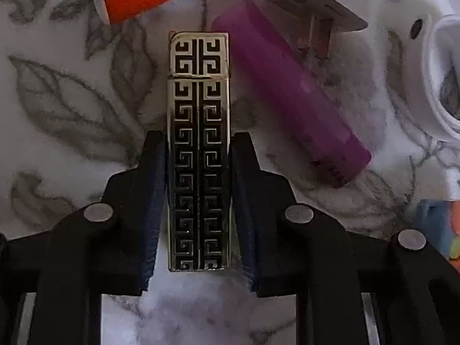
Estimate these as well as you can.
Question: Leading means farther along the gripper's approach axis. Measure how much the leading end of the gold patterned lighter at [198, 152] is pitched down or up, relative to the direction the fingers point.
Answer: up by 62 degrees

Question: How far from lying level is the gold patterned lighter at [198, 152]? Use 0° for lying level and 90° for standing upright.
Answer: 2 degrees

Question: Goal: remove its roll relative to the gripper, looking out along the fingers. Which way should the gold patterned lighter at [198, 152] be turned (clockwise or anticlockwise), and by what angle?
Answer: turn it anticlockwise by 1 degree

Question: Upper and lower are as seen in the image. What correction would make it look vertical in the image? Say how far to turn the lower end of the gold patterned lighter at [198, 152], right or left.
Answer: turn it right by 1 degree

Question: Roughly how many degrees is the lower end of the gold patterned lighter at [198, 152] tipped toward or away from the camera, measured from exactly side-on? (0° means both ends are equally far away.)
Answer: away by 5 degrees

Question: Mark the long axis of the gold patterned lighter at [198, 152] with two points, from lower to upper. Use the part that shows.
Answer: [196, 271] and [199, 32]

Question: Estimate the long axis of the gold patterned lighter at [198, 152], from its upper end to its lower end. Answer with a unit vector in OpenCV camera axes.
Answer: [-0.01, 0.99, 0.13]

